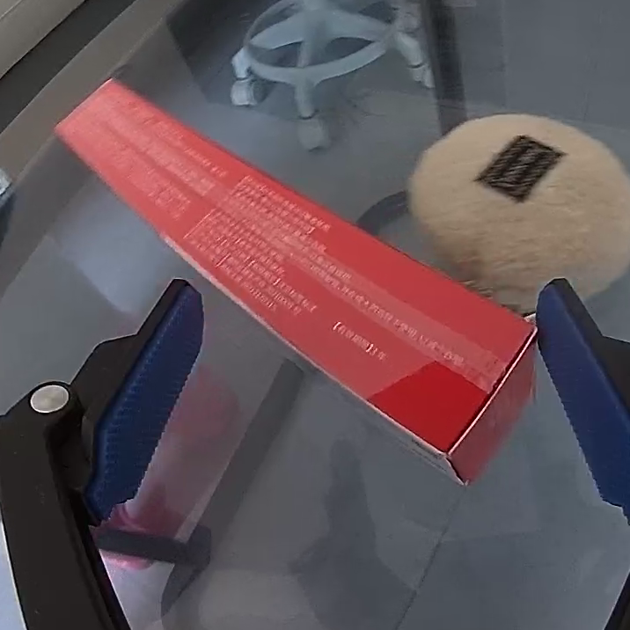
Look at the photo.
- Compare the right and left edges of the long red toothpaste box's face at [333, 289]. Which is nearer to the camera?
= Right.
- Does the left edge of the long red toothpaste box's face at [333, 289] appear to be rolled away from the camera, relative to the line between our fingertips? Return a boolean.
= True
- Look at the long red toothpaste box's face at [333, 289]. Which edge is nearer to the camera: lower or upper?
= Lower.
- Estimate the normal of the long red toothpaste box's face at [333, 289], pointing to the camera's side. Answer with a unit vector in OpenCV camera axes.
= x=-0.30, y=-0.48, z=-0.82
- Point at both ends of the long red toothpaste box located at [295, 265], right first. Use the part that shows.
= [519, 419] and [84, 93]
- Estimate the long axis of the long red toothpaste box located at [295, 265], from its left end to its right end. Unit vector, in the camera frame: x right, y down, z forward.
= x=0.66, y=0.52, z=-0.54
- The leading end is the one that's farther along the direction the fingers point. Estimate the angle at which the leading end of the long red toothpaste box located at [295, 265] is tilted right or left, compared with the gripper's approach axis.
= 47 degrees left.
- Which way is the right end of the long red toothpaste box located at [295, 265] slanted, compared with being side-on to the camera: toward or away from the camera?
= Toward.
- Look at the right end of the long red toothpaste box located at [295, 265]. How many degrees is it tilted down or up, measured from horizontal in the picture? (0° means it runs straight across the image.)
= 37 degrees down.
